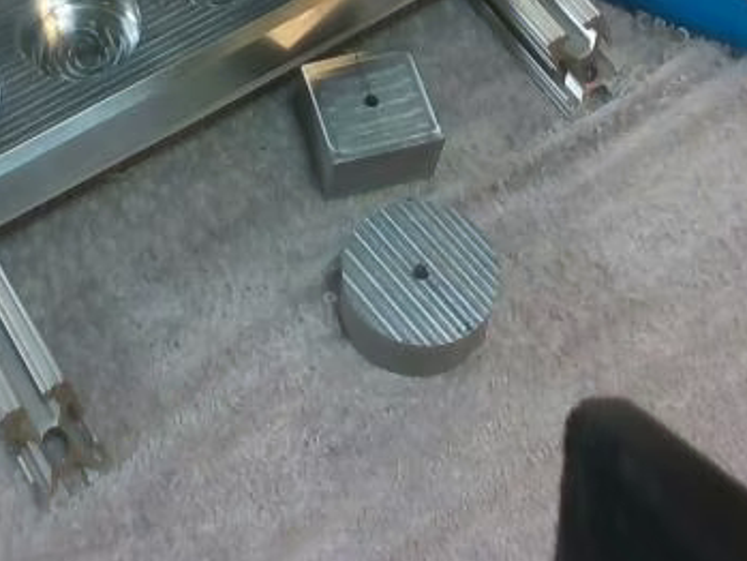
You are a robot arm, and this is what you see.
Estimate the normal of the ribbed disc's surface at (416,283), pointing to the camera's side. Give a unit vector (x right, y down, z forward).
(0.03, -0.35, -0.94)
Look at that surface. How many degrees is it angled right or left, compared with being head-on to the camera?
4° right
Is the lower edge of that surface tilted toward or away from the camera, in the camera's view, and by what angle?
21° toward the camera
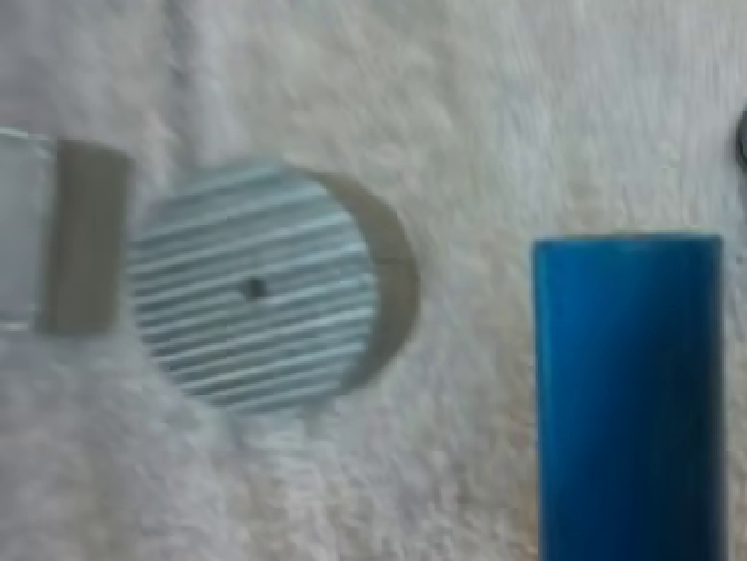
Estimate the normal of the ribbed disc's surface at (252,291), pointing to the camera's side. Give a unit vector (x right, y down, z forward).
(-0.31, 0.08, -0.95)
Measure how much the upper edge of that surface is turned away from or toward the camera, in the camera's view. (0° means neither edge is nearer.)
6° toward the camera
